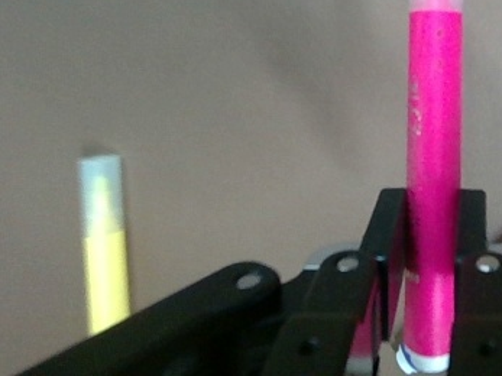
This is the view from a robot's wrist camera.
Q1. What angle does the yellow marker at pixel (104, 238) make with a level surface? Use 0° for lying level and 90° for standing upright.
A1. 3 degrees.

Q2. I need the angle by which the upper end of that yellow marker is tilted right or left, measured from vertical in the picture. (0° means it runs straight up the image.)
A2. Left by 3 degrees.

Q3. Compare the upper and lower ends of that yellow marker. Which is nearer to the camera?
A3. Upper.

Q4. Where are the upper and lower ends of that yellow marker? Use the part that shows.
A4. (99, 153) and (108, 330)

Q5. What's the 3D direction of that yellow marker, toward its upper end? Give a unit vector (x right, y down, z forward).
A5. x=-0.11, y=-0.98, z=-0.18

